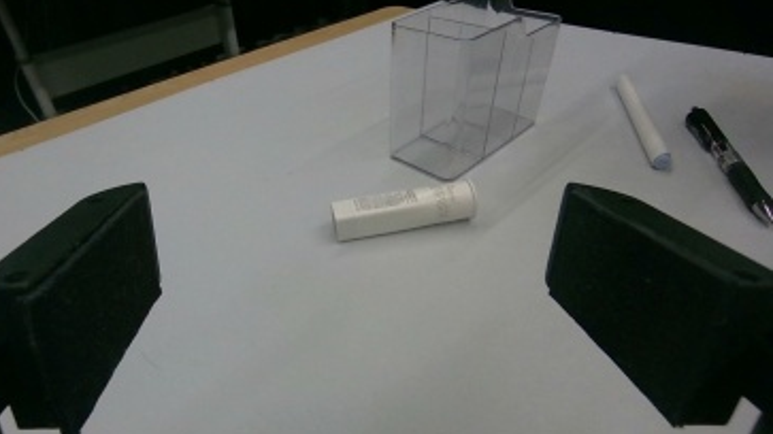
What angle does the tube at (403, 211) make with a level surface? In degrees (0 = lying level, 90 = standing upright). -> 3 degrees
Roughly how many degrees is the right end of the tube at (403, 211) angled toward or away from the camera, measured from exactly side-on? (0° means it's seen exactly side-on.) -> 11 degrees away from the camera
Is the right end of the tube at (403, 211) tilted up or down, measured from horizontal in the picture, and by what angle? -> 10 degrees up
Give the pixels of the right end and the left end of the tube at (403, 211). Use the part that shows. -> (476, 198) and (333, 224)
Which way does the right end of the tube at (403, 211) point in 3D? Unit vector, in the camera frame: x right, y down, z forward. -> [0.97, -0.18, 0.16]
